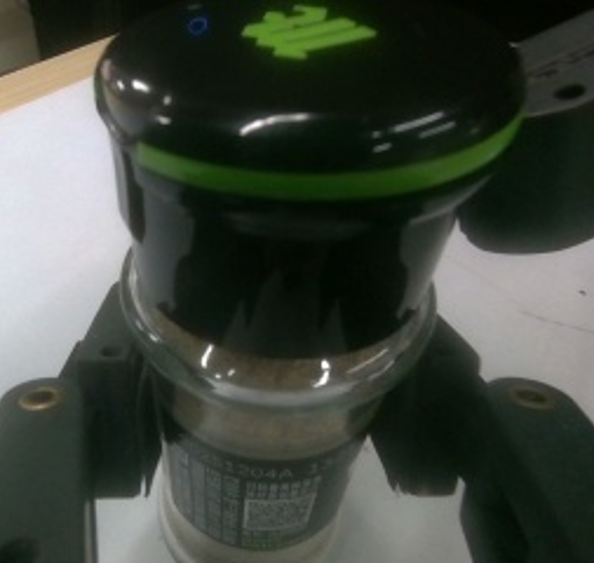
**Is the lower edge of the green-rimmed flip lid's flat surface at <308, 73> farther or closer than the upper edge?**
closer

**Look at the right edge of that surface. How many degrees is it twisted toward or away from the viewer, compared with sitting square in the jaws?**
2 deg toward the viewer

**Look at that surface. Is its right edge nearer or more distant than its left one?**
more distant

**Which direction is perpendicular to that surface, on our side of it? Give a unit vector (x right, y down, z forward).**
(0.09, -0.67, -0.74)

